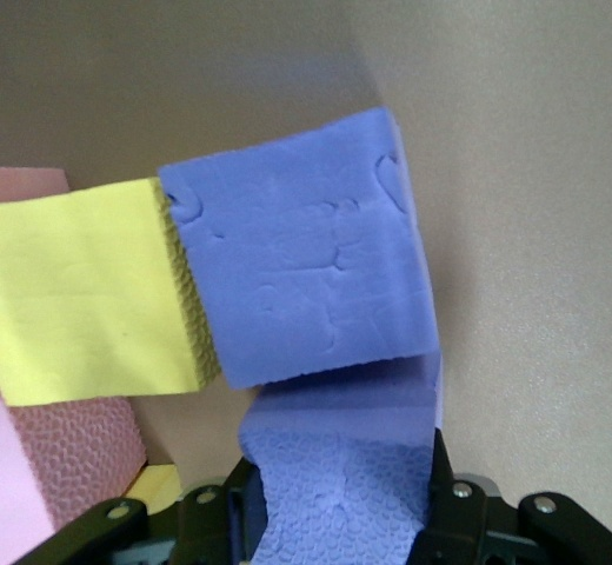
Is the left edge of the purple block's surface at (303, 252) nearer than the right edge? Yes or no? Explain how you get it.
Normal (right, down, forward): x=-0.23, y=0.21, z=-0.95
Result: no
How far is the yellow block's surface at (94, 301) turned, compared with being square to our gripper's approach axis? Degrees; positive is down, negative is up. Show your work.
Normal (right, down, forward): x=-0.24, y=0.23, z=-0.95
Fingers: x=0.15, y=-0.11, z=0.98
Result: 7
